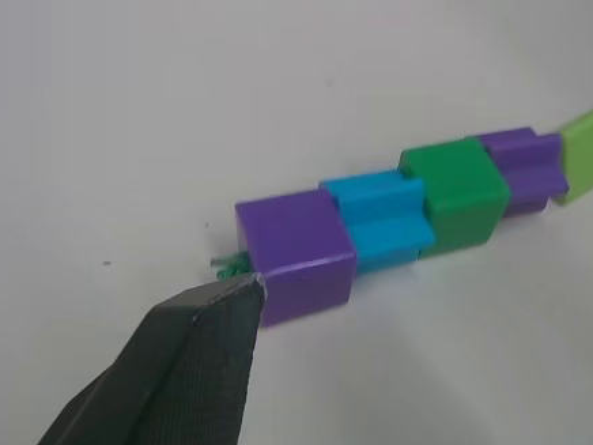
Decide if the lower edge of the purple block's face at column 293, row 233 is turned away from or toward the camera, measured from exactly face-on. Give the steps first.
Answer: Normal (right, down, forward): x=0.03, y=-0.63, z=-0.78
Result: toward the camera
